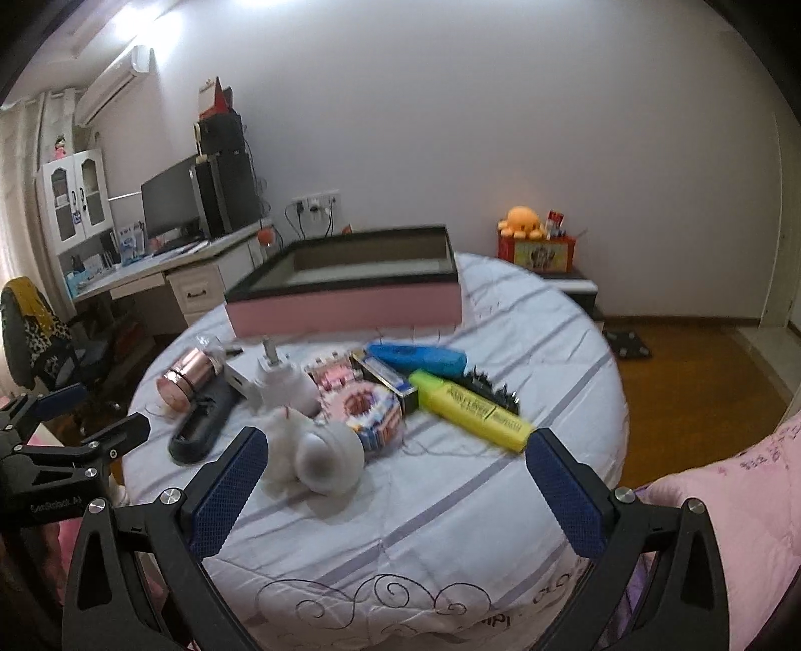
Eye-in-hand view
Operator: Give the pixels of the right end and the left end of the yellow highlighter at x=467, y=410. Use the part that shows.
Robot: x=527, y=441 and x=407, y=379
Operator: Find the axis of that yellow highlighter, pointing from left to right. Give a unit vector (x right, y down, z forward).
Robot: [0.72, 0.29, -0.63]
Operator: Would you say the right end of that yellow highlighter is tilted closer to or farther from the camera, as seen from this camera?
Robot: closer to the camera
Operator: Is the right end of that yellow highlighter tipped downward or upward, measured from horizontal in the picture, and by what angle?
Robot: downward by 27 degrees
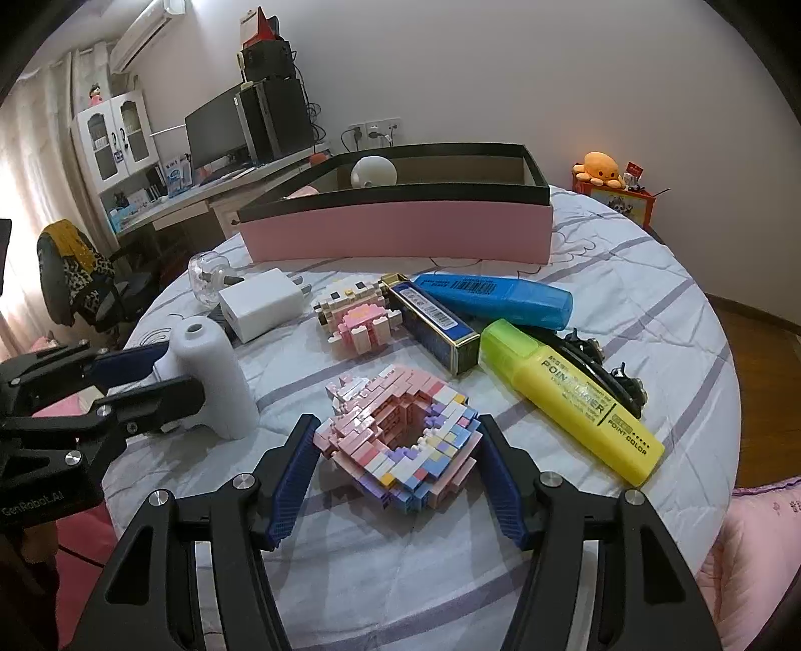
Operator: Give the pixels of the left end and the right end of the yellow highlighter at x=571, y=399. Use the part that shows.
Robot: x=483, y=331 and x=653, y=470
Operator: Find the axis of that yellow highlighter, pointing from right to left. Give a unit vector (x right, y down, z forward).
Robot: [-0.53, -0.48, 0.70]
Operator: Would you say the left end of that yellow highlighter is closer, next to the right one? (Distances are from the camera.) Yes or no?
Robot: no
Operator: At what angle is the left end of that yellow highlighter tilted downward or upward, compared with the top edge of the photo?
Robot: upward by 39 degrees
